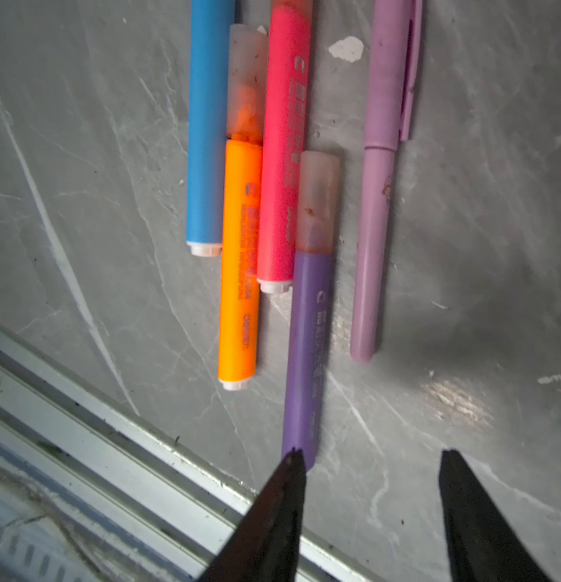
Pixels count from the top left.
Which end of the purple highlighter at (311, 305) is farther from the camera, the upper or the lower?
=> The lower end.
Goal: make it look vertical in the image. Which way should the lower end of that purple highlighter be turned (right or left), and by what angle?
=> Turn it 5 degrees right.
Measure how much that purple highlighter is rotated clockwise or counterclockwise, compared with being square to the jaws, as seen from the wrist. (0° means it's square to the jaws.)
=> 7 degrees clockwise.
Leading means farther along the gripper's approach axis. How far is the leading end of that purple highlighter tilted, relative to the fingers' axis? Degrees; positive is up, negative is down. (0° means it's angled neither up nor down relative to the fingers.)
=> 74
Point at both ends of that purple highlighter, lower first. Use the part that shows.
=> (298, 470) and (325, 153)
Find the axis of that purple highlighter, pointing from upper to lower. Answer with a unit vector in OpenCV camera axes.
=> (-0.06, 0.97, 0.23)
